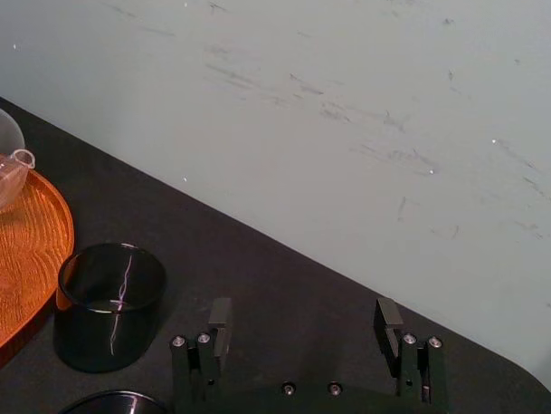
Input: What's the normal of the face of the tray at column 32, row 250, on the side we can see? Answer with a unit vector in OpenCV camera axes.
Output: (0.31, -0.83, -0.47)
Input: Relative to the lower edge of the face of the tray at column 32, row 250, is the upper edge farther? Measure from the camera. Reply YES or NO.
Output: YES
